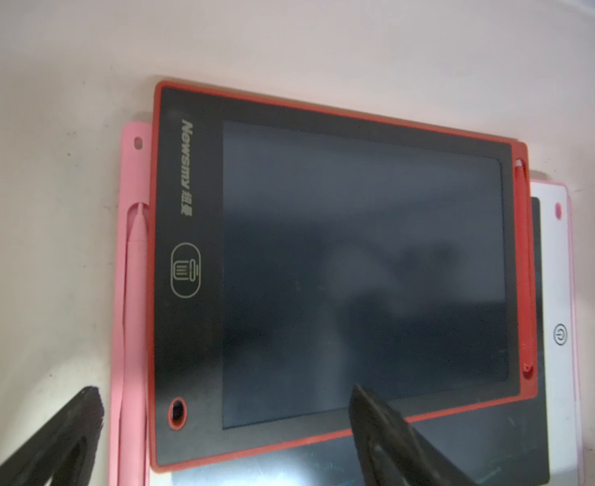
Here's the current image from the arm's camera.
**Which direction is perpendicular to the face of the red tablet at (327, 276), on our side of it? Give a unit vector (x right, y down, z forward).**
[0.51, -0.03, -0.86]

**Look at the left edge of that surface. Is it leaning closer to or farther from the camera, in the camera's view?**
Closer to the camera.

